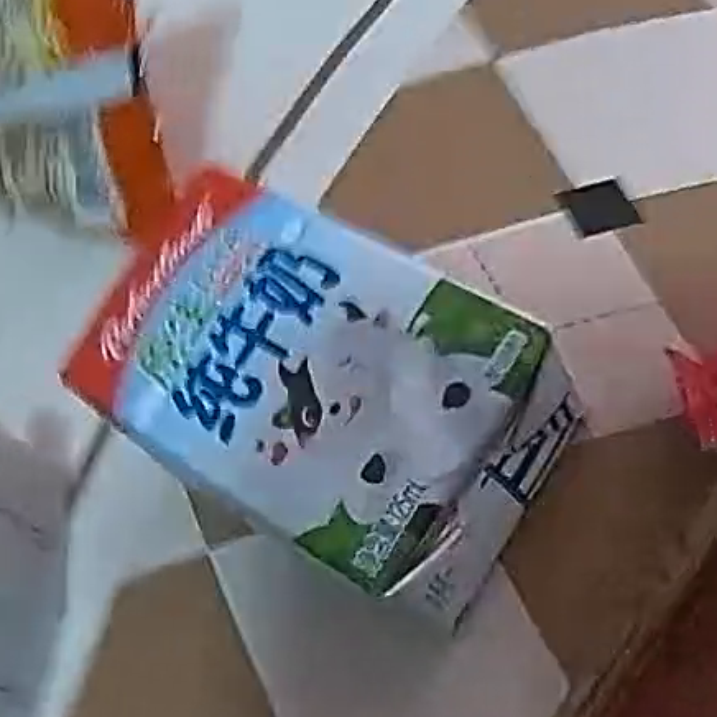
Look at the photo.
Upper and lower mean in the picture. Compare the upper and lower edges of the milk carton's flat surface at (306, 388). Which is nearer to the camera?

Lower.

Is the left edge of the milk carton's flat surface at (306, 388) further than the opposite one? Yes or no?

Yes.

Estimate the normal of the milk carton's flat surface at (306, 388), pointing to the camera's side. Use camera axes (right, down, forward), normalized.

[-0.39, -0.42, -0.82]

